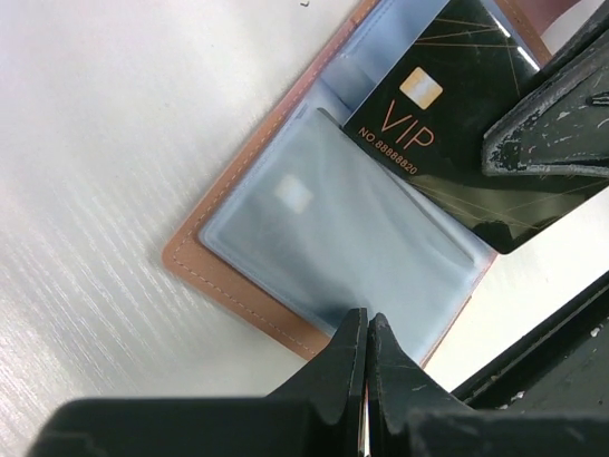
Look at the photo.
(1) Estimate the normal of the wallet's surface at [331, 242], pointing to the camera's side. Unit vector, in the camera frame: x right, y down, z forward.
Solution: [0.20, 0.08, -0.98]
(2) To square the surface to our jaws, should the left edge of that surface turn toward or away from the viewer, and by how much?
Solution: turn it away from the viewer by 20°
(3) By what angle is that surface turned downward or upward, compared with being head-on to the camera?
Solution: down by 7°
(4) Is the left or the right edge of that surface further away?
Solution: right
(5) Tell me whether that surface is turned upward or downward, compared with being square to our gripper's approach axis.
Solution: up
